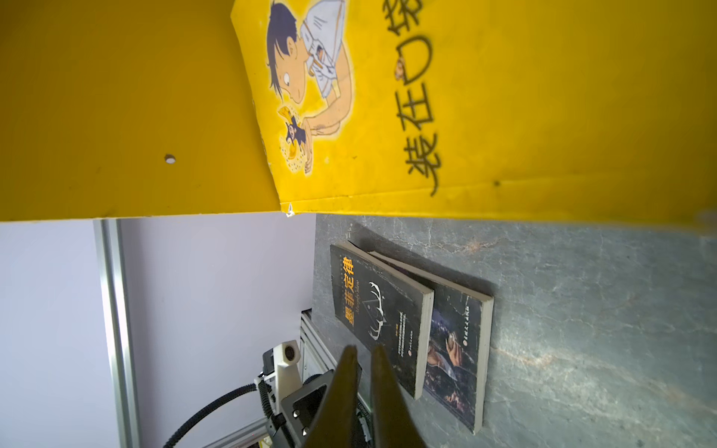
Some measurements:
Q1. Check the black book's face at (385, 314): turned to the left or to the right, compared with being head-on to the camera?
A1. Left

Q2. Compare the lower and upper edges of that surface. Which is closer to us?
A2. Upper

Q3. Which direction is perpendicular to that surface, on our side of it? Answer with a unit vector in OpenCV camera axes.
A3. [-0.80, 0.15, -0.58]

